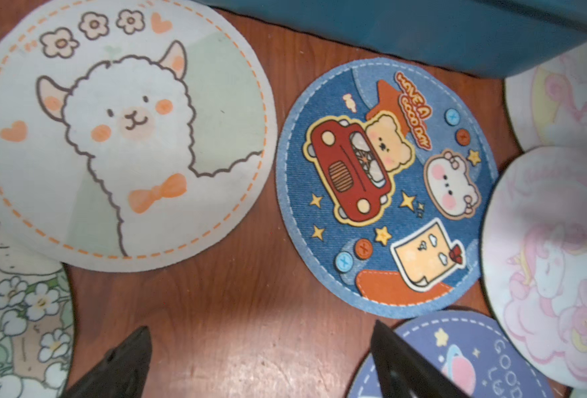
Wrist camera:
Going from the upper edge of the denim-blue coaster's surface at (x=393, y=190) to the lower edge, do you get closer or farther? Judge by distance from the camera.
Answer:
Closer
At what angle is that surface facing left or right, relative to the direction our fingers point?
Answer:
11 deg right
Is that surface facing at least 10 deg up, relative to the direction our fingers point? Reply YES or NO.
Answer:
YES
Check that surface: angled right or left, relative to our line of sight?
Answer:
Right
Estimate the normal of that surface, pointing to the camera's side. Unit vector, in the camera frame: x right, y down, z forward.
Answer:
[0.29, -0.14, -0.95]
